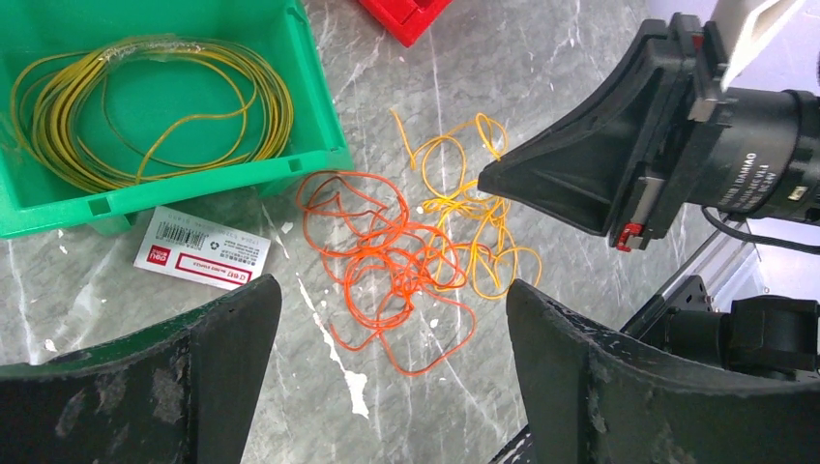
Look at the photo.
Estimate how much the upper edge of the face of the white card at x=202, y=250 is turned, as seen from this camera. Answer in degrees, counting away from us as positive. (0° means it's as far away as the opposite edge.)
3
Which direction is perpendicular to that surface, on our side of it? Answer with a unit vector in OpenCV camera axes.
(0.49, -0.08, -0.87)
